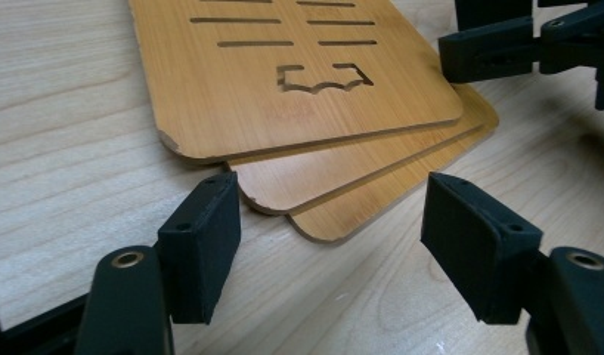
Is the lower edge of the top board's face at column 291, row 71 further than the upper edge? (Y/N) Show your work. Normal (right, down, forward): x=0.27, y=-0.50, z=-0.82
Result: N
